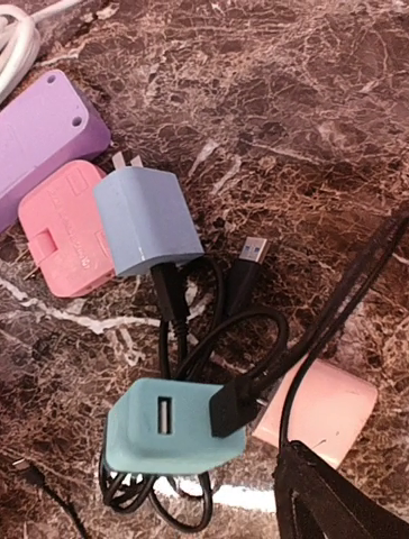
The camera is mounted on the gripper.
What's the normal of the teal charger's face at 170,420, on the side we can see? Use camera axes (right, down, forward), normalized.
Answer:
x=0.38, y=-0.41, z=-0.83
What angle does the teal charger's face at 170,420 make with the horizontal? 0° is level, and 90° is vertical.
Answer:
40 degrees
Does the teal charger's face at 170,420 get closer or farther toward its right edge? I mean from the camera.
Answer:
farther
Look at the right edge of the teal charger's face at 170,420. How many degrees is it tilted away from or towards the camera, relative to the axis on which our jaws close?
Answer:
away from the camera by 13 degrees
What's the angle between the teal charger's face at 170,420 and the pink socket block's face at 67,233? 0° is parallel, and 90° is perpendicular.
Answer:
42 degrees
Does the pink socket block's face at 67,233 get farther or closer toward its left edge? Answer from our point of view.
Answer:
farther
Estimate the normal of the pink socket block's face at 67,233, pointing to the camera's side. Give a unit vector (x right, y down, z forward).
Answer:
x=-0.21, y=-0.03, z=-0.98
